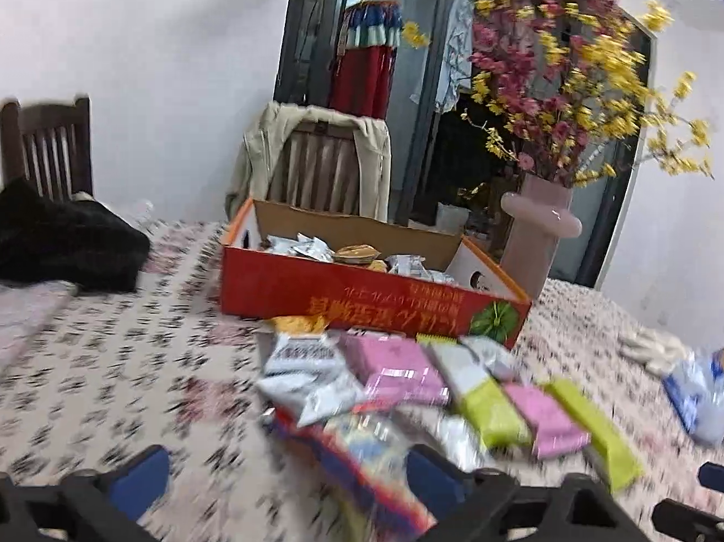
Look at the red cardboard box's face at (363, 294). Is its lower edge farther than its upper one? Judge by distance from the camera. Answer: Yes
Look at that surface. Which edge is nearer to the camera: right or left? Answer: Left
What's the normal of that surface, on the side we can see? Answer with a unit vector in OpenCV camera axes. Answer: (0.13, 0.40, -0.91)
